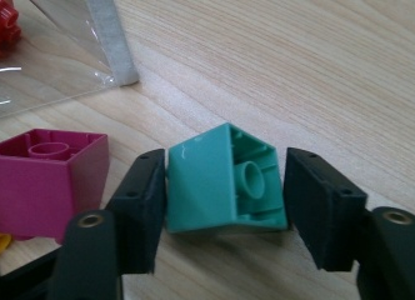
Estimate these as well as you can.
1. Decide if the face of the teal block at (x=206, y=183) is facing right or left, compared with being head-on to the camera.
Left.
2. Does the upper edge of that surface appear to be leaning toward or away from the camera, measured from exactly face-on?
Away from the camera.
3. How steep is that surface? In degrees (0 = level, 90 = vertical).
41°.
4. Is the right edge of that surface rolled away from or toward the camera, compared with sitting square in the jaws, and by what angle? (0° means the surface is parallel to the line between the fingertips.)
Toward the camera by 42°.
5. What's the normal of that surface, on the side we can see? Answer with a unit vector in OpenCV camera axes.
(-0.64, -0.28, -0.71)
